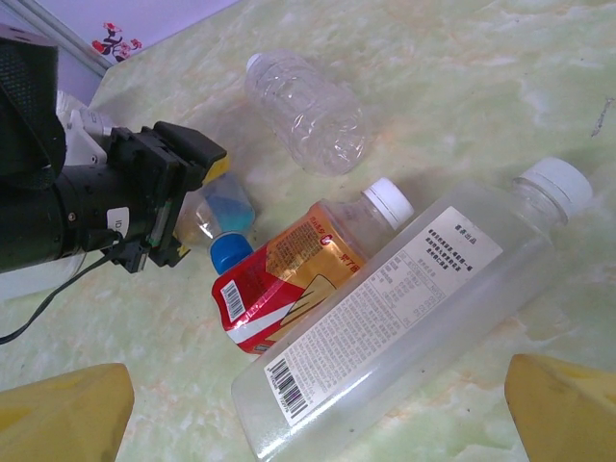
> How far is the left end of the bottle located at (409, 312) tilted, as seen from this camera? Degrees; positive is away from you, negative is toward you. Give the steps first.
Ends: left (249, 444); right (577, 171)
Axis, right to left (right, down, forward): (-0.74, 0.66, 0.12)
Result: 4
